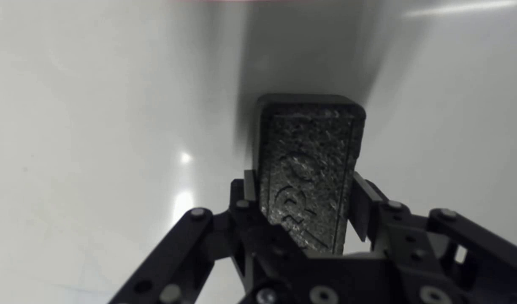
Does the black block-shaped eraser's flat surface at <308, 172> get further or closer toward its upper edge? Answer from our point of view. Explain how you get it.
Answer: Normal (right, down, forward): (0.08, 0.29, -0.95)
Result: closer
